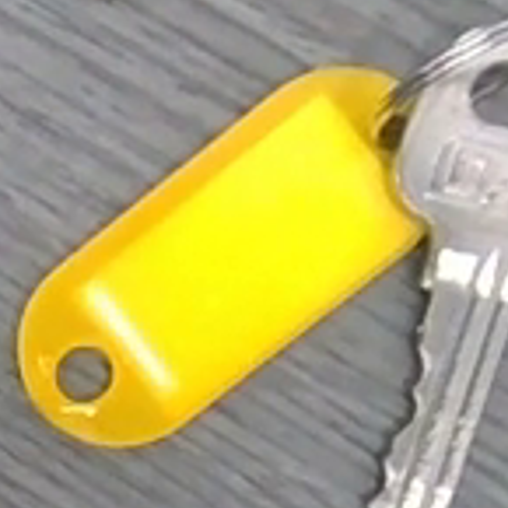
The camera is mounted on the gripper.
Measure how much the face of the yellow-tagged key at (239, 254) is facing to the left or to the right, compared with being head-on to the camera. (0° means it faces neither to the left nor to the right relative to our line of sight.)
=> to the right by 14 degrees
